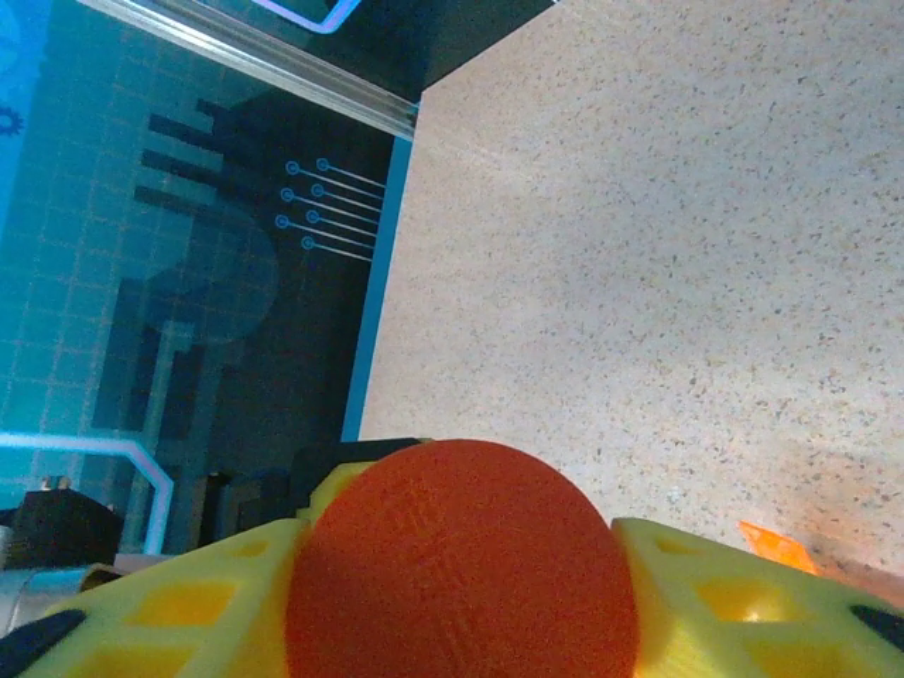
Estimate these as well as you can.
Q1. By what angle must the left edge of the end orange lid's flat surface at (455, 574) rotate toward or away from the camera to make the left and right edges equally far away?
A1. 0 degrees

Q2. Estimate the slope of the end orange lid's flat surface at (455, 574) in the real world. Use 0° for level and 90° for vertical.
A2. 55 degrees

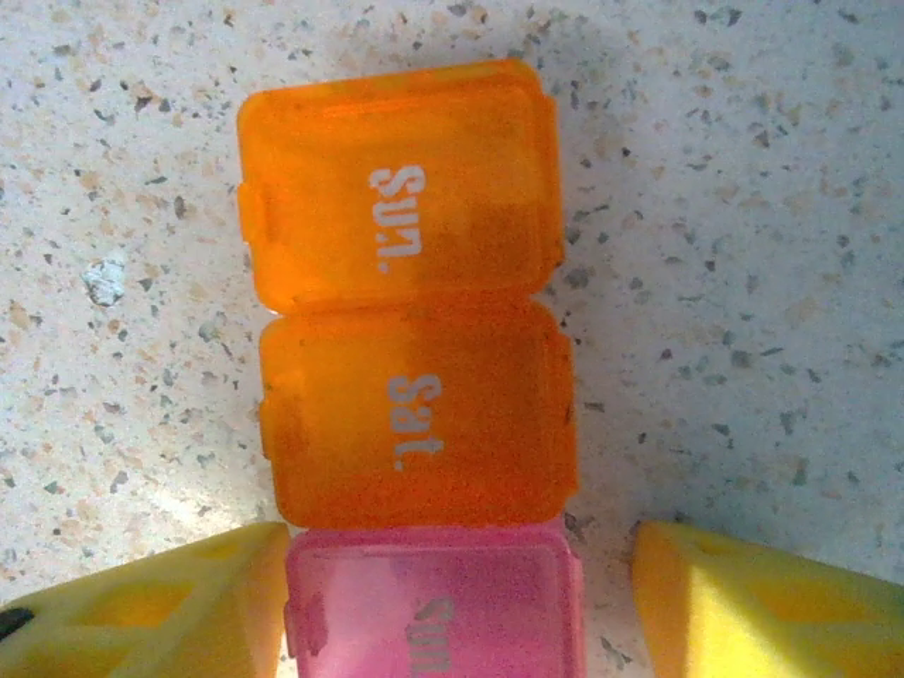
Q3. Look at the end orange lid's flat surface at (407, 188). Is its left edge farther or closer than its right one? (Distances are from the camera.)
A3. farther

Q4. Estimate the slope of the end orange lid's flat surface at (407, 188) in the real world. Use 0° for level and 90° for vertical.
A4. 2 degrees

